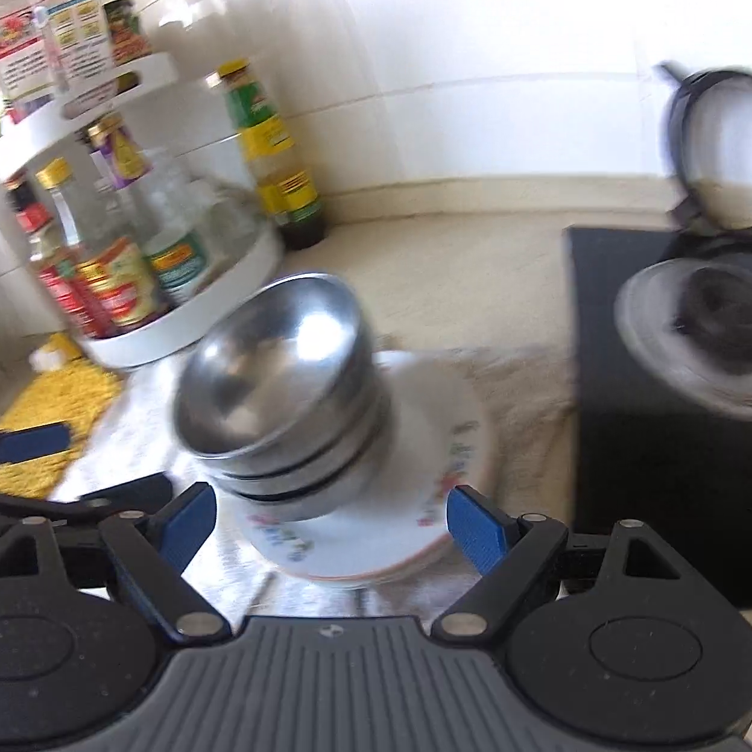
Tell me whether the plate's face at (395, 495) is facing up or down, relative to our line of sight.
Up
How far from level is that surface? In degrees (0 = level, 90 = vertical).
1°
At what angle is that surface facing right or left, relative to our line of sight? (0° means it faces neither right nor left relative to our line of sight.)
Left by 15°
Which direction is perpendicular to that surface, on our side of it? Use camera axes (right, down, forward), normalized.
(-0.27, -0.70, -0.67)
